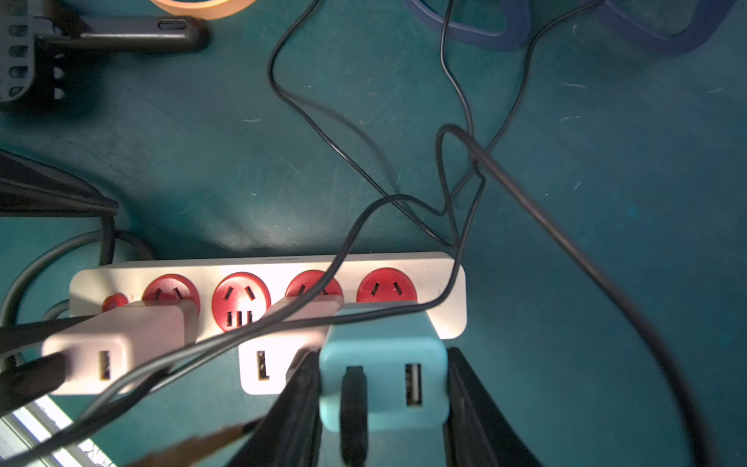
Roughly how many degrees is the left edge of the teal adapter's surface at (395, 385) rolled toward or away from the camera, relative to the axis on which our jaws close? toward by 1 degree
